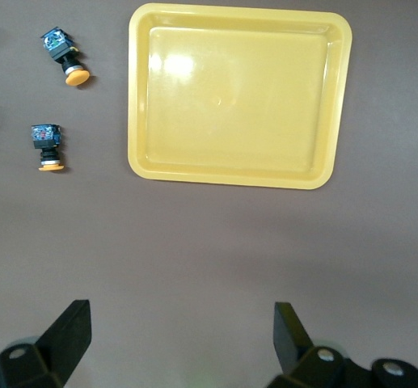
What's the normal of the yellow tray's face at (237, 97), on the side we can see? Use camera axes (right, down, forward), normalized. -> x=-0.03, y=0.21, z=-0.98
